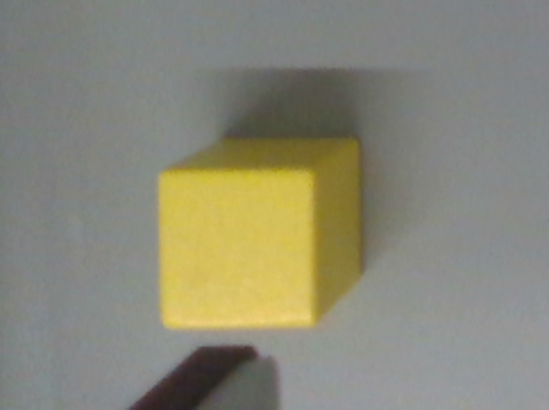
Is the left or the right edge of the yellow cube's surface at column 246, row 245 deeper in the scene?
Left
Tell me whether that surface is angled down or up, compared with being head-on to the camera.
Down
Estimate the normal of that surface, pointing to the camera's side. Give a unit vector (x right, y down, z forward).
(-0.29, 0.17, -0.94)
